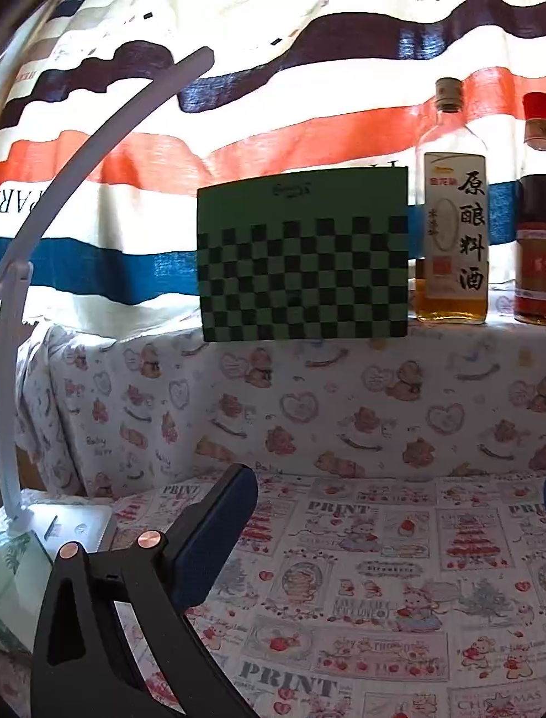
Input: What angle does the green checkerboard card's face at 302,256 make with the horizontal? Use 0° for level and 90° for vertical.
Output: 86 deg
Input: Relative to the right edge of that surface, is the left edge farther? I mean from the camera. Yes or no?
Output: Yes
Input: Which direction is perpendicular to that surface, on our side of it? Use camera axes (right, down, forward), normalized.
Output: x=-0.31, y=0.31, z=-0.90
